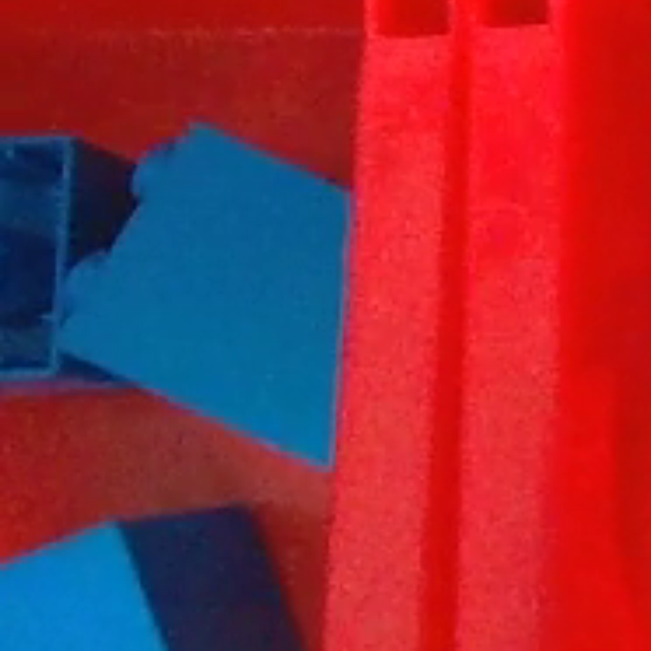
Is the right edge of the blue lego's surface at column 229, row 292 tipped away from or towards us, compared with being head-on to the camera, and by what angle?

Towards us by 27°

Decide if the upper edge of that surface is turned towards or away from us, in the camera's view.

Away from us

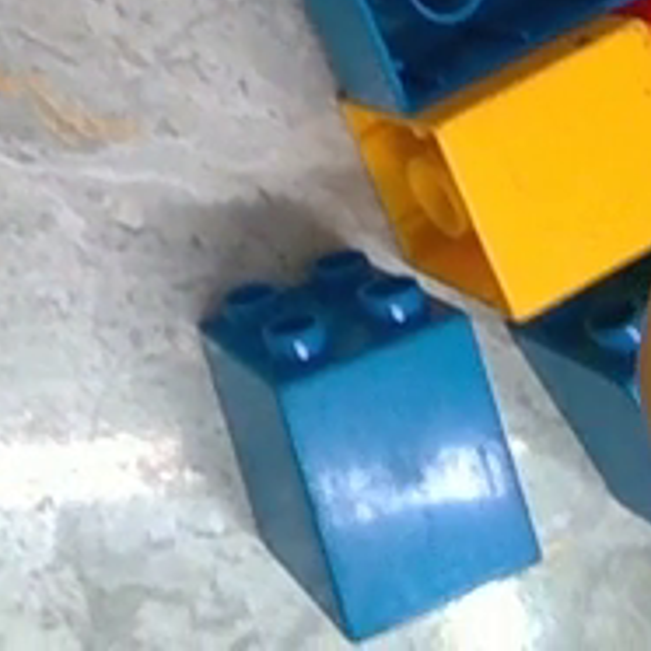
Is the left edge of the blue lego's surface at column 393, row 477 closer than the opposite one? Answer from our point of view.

Yes

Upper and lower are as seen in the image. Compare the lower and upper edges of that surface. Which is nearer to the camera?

The upper edge

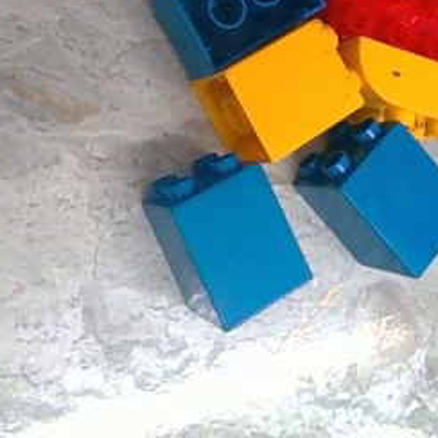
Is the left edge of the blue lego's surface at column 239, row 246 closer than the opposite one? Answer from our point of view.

Yes

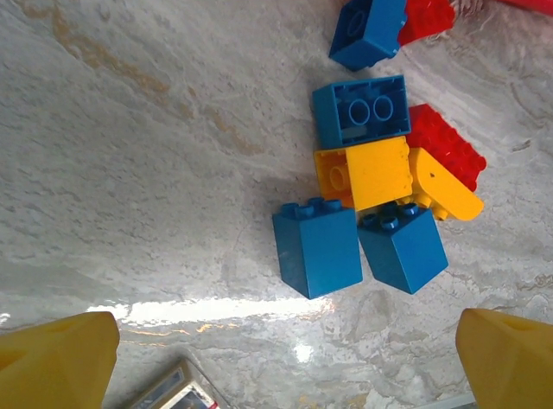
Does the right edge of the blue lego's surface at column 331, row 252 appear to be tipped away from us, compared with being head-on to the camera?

Yes

